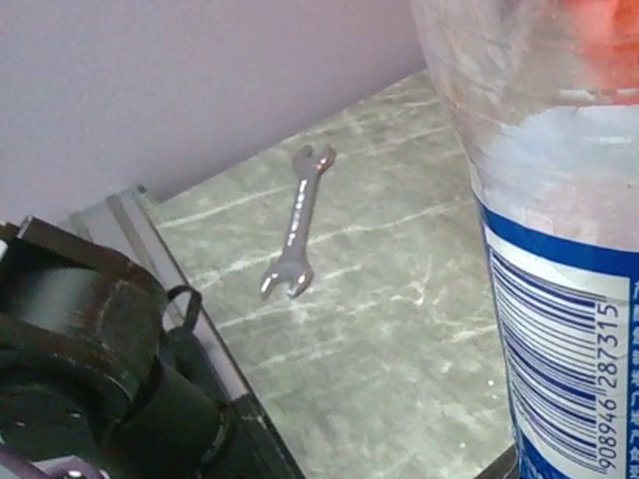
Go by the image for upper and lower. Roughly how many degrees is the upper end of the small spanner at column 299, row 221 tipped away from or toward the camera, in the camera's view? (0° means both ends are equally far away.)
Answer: 48° away
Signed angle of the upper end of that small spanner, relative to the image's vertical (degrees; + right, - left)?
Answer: 11
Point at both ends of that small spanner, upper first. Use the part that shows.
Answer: column 314, row 141 and column 285, row 300
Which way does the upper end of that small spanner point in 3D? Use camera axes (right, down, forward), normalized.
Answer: (0.12, -0.68, 0.73)
